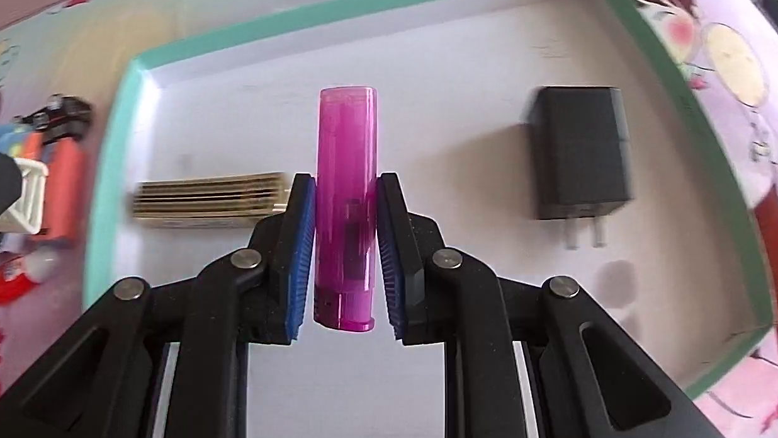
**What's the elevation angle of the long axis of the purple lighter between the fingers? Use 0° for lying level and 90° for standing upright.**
18°

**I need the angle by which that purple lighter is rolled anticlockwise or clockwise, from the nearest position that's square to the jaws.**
clockwise by 2°

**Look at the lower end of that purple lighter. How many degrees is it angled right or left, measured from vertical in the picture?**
left by 1°

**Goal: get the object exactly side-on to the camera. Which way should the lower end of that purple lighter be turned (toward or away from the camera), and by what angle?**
0°

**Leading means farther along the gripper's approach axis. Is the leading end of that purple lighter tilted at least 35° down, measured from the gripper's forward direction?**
nope

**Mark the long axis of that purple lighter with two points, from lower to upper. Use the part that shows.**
x=341, y=331 and x=347, y=86

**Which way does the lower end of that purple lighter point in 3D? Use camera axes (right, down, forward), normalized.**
[-0.01, 1.00, 0.01]

